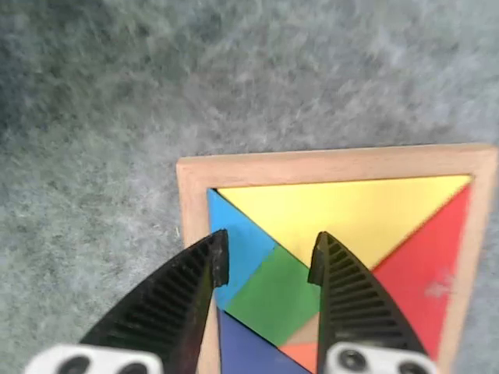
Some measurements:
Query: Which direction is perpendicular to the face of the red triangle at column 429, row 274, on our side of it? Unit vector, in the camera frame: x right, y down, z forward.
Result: (0.11, 0.36, -0.93)
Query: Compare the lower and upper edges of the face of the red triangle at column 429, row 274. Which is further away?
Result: lower
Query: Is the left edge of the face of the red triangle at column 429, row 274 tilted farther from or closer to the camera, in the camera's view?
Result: closer
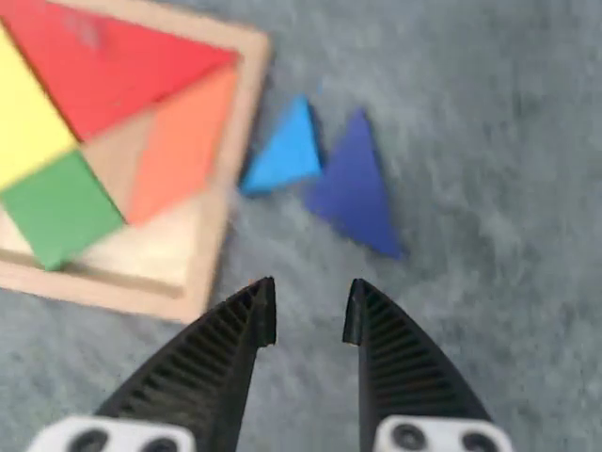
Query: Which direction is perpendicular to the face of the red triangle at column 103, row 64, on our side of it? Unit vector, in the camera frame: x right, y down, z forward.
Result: (0.04, 0.07, -1.00)
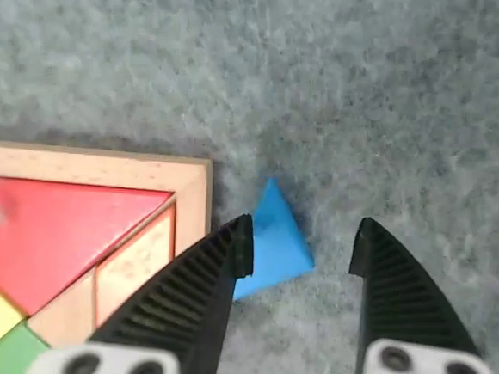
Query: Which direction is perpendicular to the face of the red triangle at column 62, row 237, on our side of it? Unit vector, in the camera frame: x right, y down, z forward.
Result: (-0.13, 0.27, -0.95)
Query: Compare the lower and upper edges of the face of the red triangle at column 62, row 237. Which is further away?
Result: lower
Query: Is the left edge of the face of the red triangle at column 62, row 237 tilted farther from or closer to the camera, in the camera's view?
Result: farther
